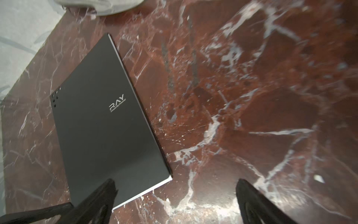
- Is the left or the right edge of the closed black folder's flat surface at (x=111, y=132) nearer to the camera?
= The right edge.
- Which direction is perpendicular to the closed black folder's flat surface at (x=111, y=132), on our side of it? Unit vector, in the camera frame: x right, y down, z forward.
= [-0.37, -0.08, -0.93]
